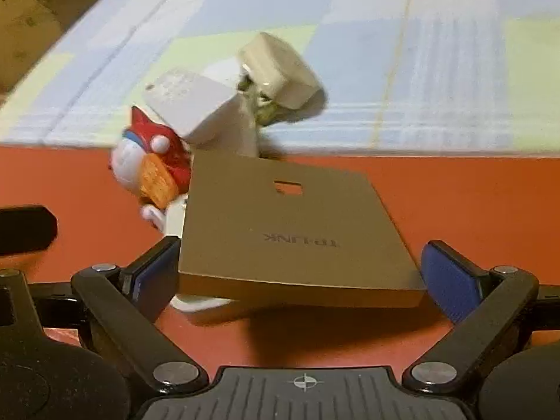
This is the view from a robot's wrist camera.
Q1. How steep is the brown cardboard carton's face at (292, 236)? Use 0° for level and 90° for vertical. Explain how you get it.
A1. Normal (right, down, forward): x=0.20, y=-0.78, z=-0.59
Up: x=-0.29, y=-0.58, z=-0.76
Result: 33°

